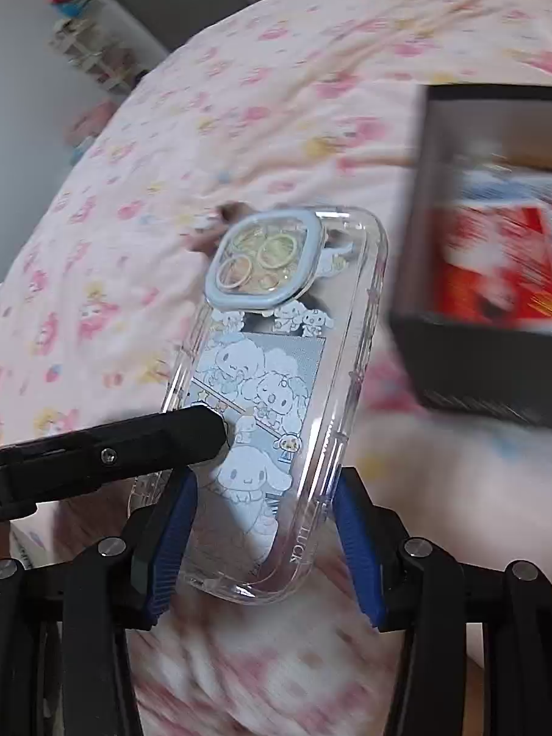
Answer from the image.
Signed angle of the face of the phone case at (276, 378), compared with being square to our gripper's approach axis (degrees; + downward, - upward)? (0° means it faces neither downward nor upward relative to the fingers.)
-33

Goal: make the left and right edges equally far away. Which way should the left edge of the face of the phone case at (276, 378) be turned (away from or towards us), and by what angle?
Turn it 21 degrees towards us

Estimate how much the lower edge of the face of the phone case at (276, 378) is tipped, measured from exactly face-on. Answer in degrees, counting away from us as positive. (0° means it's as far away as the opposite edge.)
-18

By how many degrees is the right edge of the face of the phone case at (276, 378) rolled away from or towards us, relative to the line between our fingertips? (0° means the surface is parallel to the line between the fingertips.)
23 degrees towards

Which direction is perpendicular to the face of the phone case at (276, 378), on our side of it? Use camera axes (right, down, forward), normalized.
x=-0.35, y=-0.32, z=-0.88

